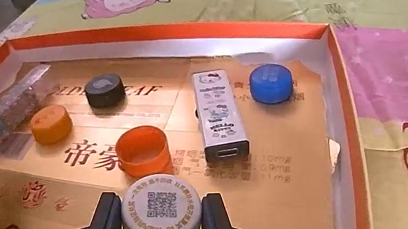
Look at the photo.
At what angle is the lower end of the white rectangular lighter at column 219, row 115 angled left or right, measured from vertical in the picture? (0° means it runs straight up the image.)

right by 14 deg

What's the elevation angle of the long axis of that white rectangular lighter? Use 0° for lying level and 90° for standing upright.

4 deg

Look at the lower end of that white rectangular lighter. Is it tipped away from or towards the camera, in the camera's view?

towards

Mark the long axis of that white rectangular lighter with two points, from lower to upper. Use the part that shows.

column 230, row 160 and column 207, row 69

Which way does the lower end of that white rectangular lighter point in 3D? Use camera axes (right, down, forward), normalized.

(0.12, 0.62, -0.78)

